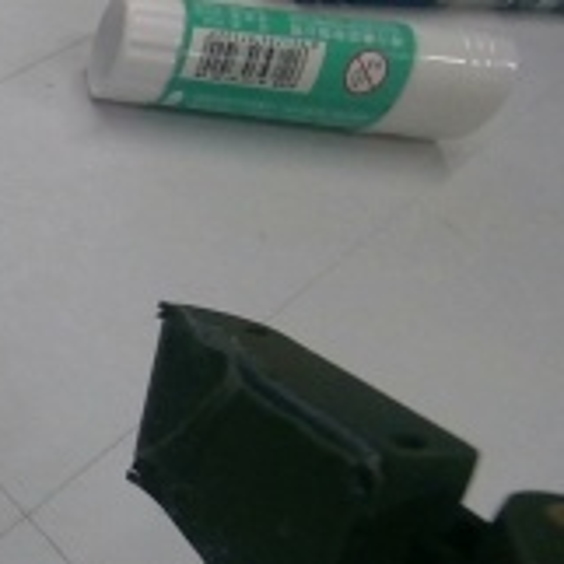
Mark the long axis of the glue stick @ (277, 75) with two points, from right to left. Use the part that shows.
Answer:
(510, 87) and (90, 64)
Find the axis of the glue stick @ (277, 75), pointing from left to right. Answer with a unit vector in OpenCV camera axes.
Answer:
x=0.87, y=0.10, z=0.49
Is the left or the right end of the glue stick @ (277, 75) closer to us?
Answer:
left
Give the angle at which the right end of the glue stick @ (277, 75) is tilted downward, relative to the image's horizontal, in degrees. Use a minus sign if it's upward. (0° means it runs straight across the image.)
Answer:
3
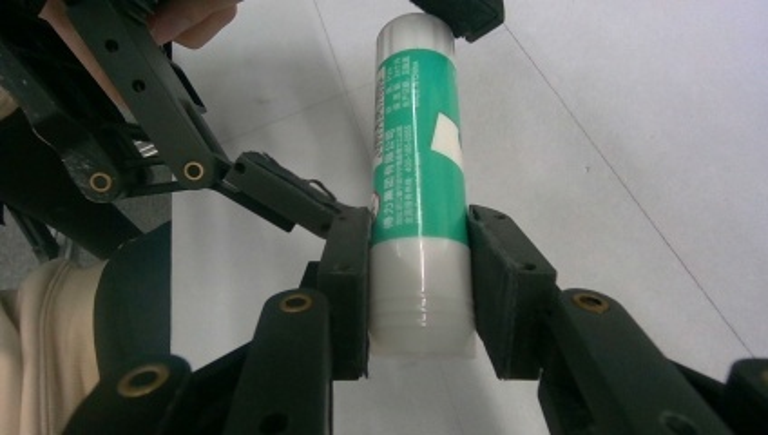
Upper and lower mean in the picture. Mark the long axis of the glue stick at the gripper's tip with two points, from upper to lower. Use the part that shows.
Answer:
(411, 15) and (424, 354)
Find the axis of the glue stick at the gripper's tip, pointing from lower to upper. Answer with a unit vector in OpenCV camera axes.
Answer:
x=0.00, y=-0.93, z=0.37
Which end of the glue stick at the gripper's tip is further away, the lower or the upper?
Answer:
upper
